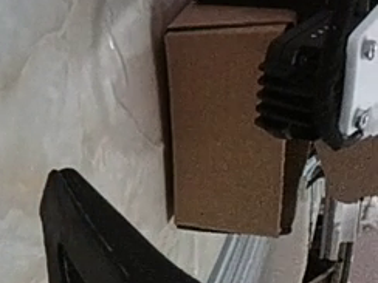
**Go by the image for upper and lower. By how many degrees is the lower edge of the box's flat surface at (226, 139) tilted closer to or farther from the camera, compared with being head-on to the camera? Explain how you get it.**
Normal (right, down, forward): [-0.36, 0.45, -0.82]
Result: Farther from the camera by 29°.

